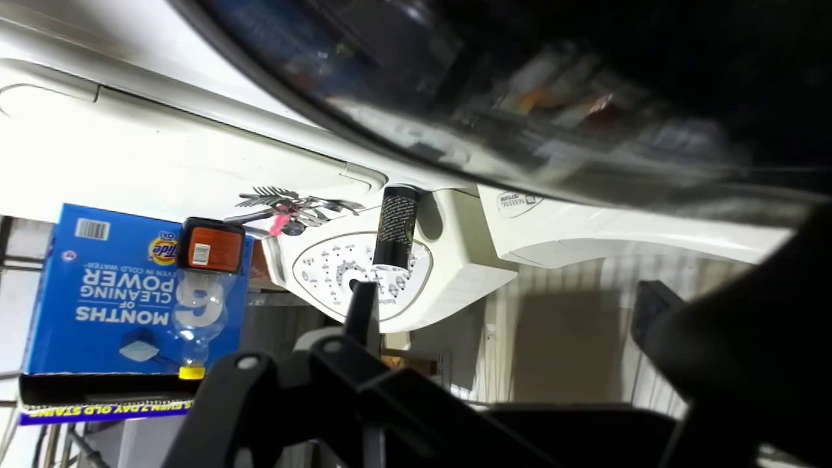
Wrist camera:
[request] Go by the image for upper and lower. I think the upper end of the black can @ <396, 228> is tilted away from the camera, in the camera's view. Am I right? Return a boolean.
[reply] true
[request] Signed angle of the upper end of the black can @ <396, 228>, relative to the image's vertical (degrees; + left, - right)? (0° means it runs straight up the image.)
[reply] -5
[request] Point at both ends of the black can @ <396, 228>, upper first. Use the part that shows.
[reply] <400, 185> and <392, 271>
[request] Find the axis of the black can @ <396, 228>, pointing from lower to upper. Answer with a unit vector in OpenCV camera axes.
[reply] [0.08, -0.95, 0.31]
